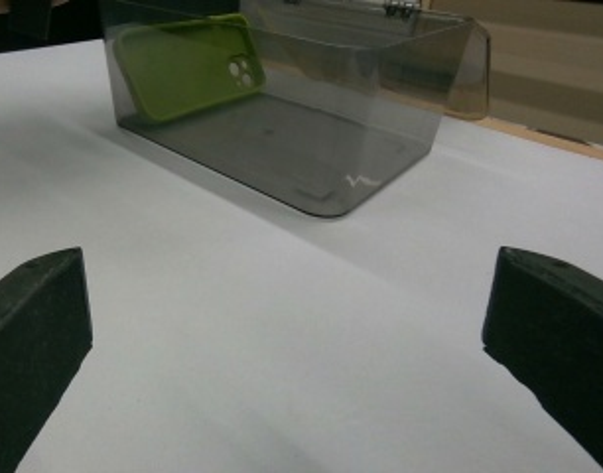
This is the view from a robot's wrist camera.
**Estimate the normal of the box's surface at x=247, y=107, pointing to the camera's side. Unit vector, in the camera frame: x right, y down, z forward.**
[-0.56, 0.44, -0.70]

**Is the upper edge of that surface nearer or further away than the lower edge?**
Nearer.

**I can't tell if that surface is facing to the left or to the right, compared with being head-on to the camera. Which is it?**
To the left.

